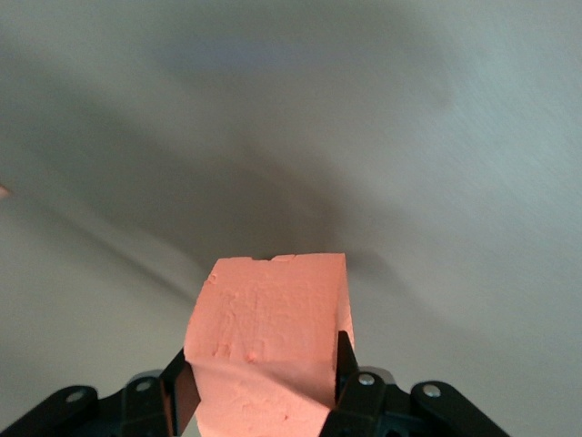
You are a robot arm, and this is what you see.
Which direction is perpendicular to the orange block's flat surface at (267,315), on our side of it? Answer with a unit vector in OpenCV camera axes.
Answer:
[-0.12, -0.79, -0.61]
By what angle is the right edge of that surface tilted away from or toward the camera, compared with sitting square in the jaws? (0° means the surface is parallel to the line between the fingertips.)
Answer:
Toward the camera by 6°
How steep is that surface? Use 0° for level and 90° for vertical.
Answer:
75°
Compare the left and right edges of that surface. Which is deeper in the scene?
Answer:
The left edge
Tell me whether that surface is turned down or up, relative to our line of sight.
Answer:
Up
